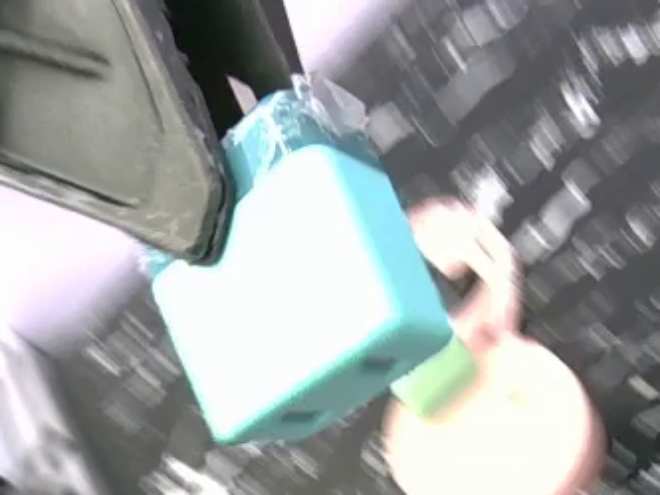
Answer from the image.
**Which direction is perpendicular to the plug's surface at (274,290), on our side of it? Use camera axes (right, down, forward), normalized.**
x=-0.54, y=-0.17, z=-0.83

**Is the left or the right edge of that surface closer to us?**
Right.

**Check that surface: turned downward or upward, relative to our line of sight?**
Up.

